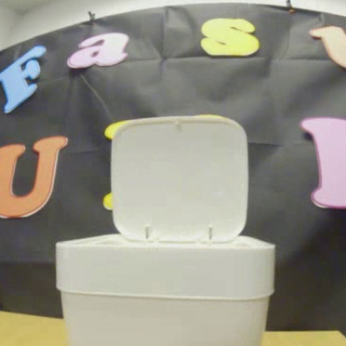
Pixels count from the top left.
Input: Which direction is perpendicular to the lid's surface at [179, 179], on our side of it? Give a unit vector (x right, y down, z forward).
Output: (-0.16, -0.16, -0.97)
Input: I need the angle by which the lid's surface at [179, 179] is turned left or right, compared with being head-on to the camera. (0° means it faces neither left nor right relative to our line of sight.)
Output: 8 degrees left
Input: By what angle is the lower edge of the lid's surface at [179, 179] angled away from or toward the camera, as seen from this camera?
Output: 8 degrees toward
